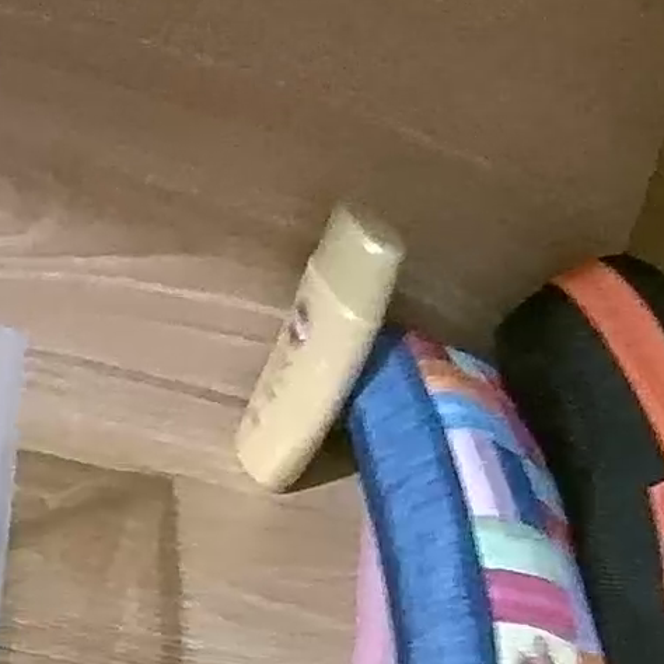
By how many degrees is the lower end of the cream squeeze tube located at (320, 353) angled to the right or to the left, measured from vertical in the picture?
24 degrees to the left

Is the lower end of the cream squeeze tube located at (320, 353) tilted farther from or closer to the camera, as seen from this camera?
farther from the camera

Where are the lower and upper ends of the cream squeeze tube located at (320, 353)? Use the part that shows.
(254, 484) and (375, 217)

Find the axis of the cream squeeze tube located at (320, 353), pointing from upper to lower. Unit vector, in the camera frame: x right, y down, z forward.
[-0.41, 0.80, 0.43]

